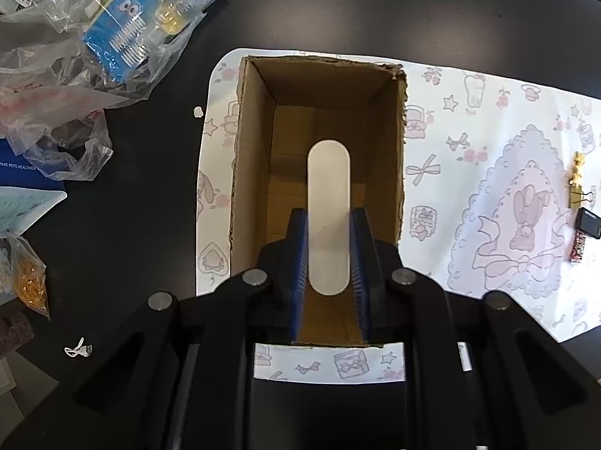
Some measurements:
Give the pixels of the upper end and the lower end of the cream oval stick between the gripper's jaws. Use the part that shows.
(x=328, y=139) and (x=327, y=295)
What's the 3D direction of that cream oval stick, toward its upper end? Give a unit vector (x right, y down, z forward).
[0.01, -0.99, -0.14]
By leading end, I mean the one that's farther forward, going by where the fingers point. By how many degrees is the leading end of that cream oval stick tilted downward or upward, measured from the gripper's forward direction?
67 degrees upward
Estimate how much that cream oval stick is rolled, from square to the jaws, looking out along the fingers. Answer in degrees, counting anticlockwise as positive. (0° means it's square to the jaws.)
0
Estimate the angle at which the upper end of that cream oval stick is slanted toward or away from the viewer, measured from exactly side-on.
7 degrees toward the viewer
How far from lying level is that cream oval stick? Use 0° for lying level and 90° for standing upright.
1 degree
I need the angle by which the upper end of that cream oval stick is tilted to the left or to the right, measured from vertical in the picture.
0 degrees
